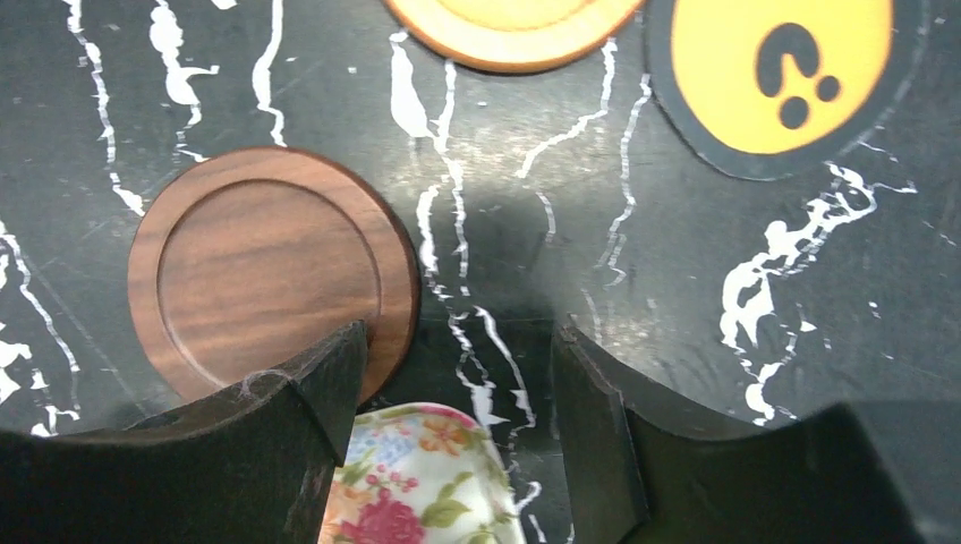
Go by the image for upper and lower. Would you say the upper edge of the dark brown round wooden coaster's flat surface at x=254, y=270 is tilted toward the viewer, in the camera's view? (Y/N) Y
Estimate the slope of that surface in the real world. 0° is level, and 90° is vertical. 0°
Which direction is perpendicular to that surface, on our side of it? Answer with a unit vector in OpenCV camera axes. x=0.00, y=0.13, z=-0.99
